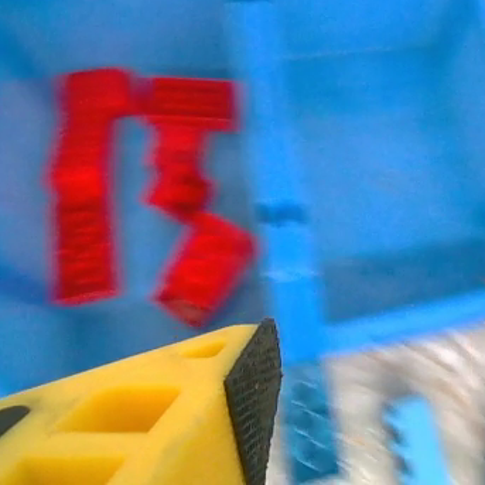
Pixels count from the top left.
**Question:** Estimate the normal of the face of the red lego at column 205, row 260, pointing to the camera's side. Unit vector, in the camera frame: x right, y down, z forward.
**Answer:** [-0.16, -0.11, -0.98]

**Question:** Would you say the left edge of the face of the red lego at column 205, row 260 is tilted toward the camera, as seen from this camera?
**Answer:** no

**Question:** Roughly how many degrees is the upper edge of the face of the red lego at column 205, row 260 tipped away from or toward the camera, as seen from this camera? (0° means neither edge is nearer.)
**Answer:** 5 degrees away from the camera

